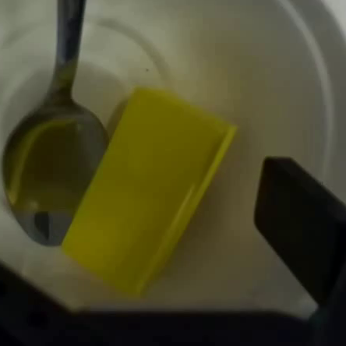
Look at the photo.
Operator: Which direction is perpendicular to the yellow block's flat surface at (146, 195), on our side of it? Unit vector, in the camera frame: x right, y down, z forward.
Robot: (-0.14, 0.17, -0.97)
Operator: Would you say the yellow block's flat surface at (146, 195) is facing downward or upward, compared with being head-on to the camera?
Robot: down
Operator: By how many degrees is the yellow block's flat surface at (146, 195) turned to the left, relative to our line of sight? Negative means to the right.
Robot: 11
